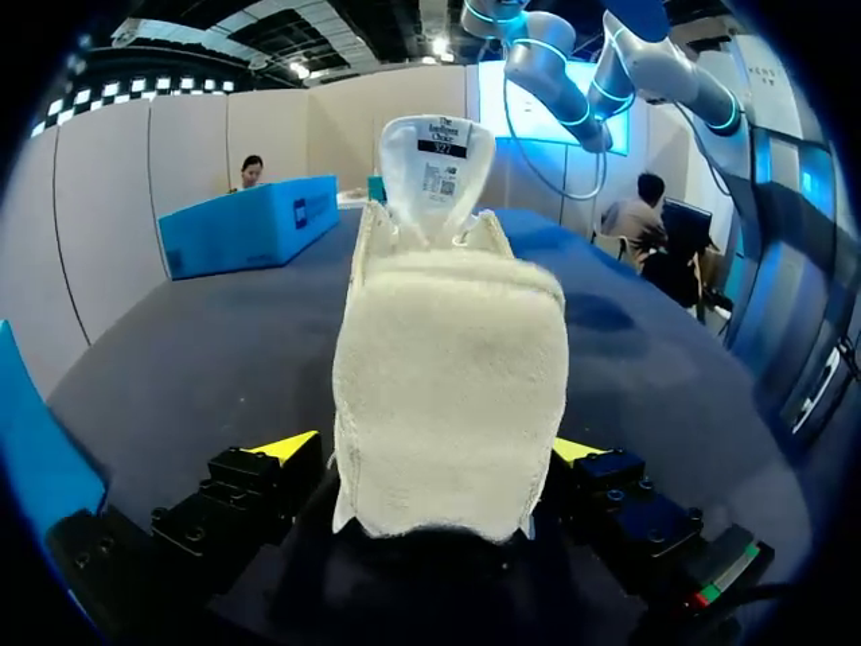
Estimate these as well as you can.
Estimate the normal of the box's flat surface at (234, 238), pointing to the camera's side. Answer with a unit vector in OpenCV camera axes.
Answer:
(0.04, 0.53, -0.85)
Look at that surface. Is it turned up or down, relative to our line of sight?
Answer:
Down
